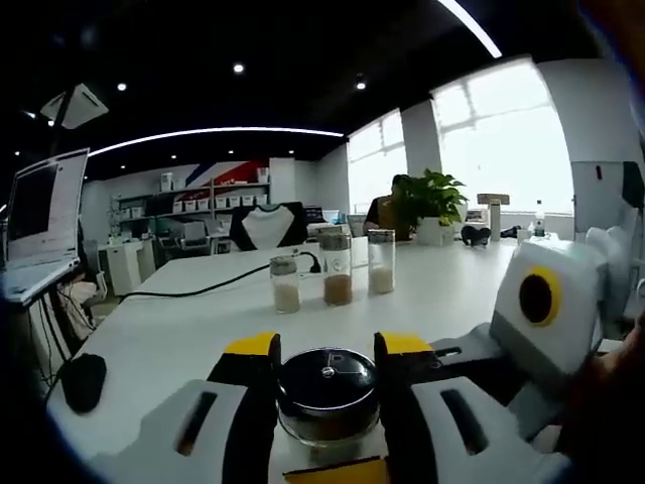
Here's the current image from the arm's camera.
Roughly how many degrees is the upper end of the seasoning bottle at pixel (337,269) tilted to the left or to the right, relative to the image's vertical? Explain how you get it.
Ends: upper (335,233); lower (338,305)
Result: 3° to the left
